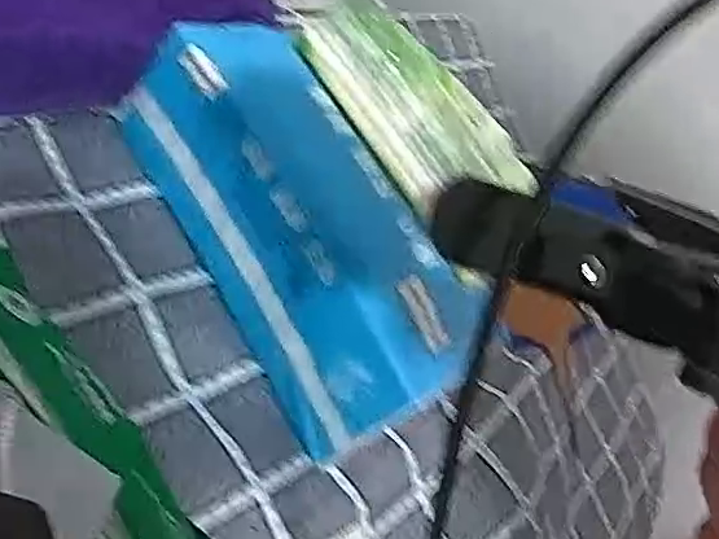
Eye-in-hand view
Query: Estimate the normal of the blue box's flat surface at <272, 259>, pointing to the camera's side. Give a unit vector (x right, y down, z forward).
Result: x=-0.53, y=0.20, z=-0.82
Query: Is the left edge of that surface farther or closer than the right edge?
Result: farther
